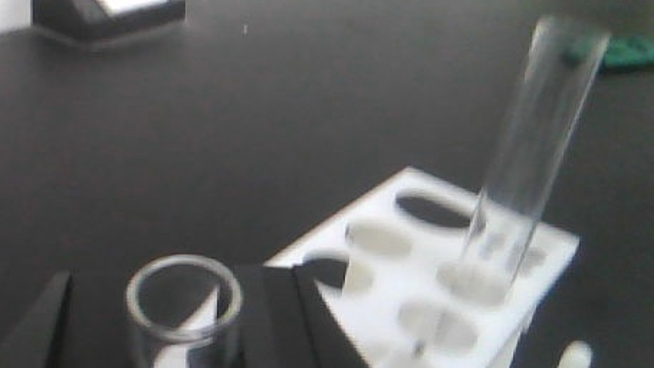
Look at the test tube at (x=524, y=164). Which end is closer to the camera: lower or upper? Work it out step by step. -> Ends: lower (x=476, y=301); upper (x=574, y=19)
Axis, upper to lower (right, down, forward): x=-0.17, y=0.85, z=0.50
Result: the upper end
